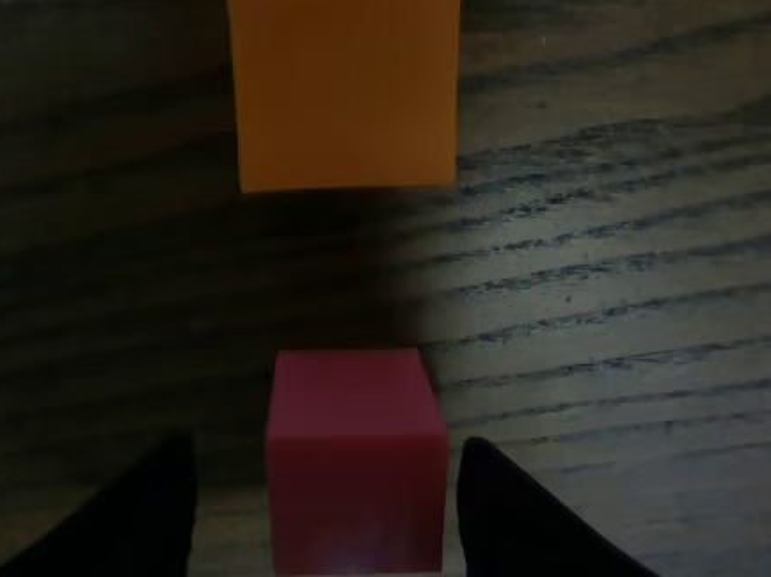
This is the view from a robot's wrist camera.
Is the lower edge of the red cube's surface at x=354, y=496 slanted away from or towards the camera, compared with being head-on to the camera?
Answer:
away from the camera
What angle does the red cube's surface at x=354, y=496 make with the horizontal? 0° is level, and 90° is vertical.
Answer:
5 degrees
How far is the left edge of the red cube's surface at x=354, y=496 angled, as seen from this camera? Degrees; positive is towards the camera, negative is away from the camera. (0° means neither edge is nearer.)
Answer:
4
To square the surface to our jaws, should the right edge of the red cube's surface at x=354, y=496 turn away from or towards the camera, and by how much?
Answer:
turn it 4 degrees towards the camera
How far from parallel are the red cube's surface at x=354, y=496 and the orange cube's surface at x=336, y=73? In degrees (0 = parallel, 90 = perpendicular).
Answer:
6 degrees
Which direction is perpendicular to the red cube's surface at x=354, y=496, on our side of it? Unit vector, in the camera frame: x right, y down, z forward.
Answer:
[0.11, 0.26, -0.96]
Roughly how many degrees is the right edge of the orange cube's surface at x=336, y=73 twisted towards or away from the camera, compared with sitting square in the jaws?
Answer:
4 degrees away from the camera
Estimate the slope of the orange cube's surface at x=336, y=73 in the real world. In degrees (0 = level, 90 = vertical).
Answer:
1 degree
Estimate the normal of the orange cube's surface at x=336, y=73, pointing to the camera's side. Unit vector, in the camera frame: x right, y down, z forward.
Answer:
[0.11, 0.36, -0.93]
